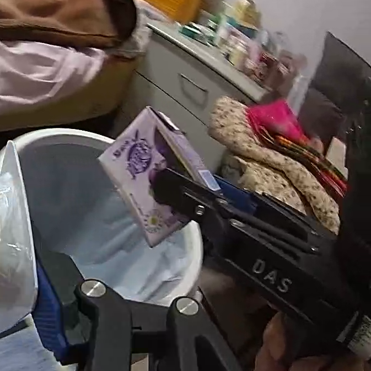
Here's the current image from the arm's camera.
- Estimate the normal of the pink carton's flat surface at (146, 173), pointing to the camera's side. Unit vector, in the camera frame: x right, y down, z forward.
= x=-0.26, y=0.05, z=-0.97
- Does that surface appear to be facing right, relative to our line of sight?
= nope
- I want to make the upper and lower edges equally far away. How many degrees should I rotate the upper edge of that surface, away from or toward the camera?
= turn it 1° away from the camera
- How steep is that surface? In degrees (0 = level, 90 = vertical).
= 75°
